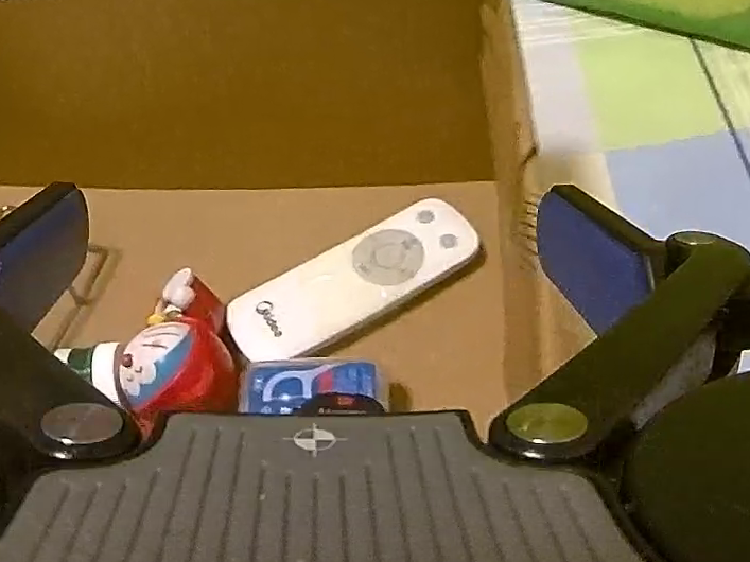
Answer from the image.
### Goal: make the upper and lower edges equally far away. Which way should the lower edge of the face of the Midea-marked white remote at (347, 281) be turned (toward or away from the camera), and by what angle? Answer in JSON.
{"turn": "away", "degrees": 33}

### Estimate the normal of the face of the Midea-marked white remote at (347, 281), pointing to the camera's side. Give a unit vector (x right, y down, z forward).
[-0.07, -0.54, -0.84]

